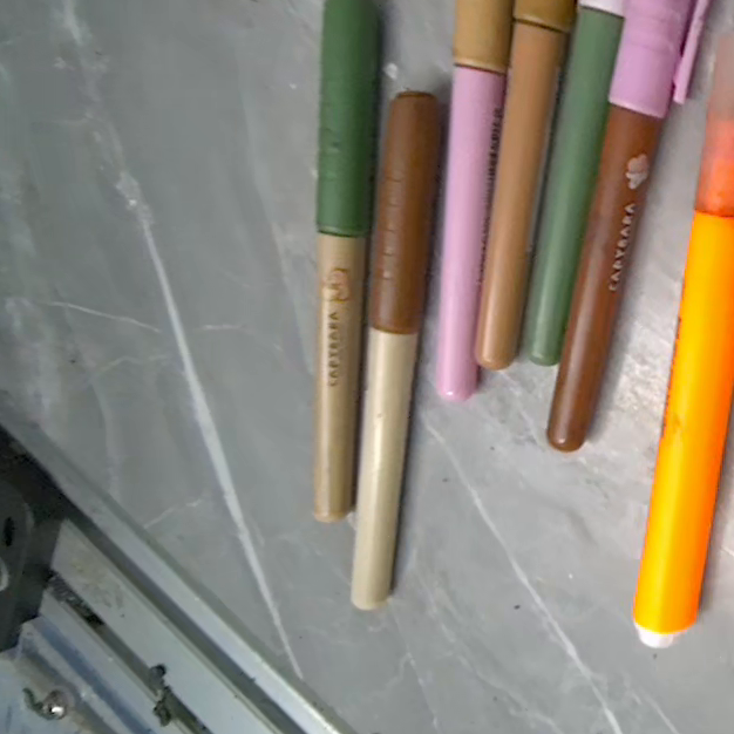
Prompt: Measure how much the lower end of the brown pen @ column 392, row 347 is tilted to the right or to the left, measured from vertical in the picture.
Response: to the left by 5°

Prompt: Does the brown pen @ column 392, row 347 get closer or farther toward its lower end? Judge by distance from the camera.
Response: farther

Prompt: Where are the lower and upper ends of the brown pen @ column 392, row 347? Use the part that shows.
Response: column 369, row 609 and column 415, row 92

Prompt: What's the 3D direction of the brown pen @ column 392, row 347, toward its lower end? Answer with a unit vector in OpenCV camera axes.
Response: x=-0.07, y=0.94, z=0.34

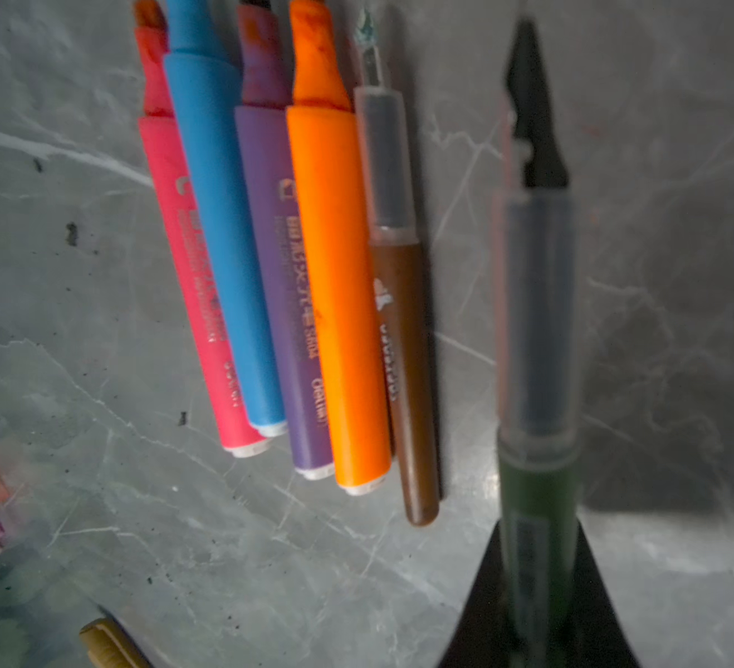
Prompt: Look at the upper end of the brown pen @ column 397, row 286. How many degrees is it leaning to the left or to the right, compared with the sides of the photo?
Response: to the left by 6°

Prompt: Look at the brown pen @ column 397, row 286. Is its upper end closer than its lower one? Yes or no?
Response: yes

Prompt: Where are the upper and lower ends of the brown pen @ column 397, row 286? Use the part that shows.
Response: column 368, row 9 and column 423, row 525

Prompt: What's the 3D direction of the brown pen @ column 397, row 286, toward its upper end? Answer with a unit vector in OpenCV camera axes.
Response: x=-0.13, y=-0.94, z=-0.31

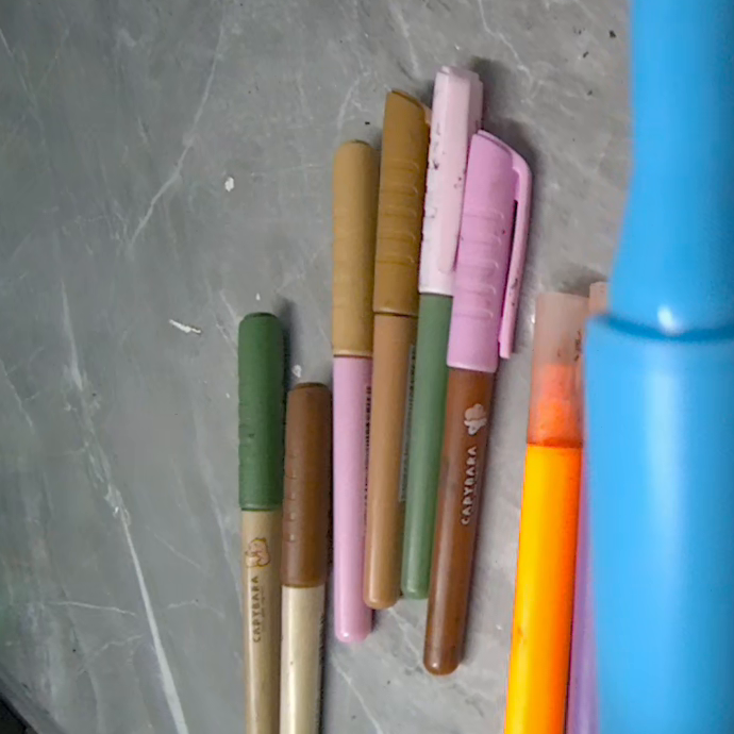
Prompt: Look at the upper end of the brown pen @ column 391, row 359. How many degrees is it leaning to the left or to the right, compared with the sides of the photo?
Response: to the right by 3°

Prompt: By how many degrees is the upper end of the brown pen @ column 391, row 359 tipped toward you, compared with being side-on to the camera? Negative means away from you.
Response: 0

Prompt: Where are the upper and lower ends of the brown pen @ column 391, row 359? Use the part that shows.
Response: column 404, row 93 and column 380, row 609

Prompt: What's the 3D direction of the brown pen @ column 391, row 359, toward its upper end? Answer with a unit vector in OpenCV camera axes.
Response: x=0.06, y=-1.00, z=-0.01

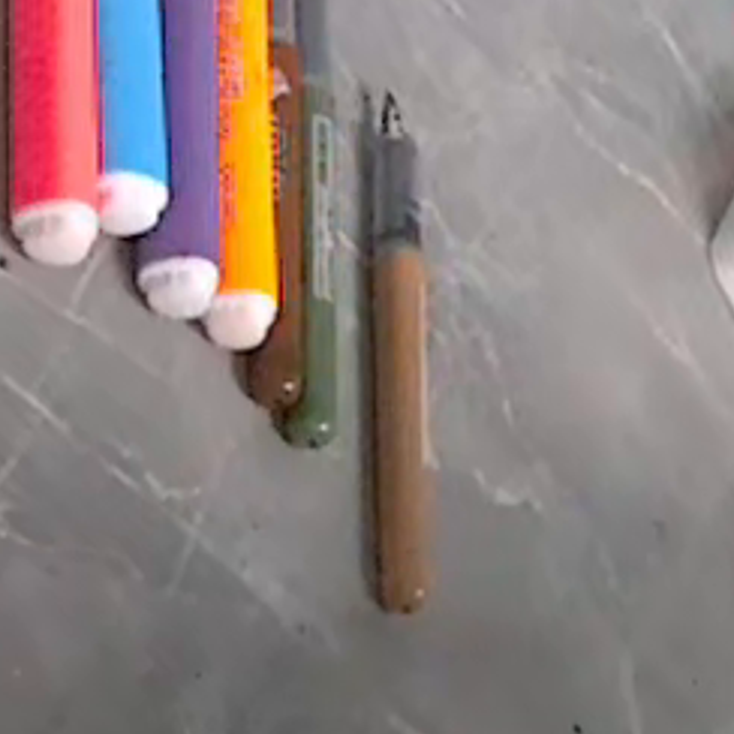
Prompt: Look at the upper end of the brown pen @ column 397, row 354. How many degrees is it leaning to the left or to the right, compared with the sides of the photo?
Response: to the left by 1°

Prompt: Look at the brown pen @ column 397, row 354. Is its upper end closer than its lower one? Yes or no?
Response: no

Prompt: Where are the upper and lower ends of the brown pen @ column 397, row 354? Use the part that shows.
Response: column 393, row 94 and column 401, row 612

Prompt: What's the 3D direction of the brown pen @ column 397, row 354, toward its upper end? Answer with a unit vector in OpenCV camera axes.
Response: x=-0.01, y=-0.85, z=0.53

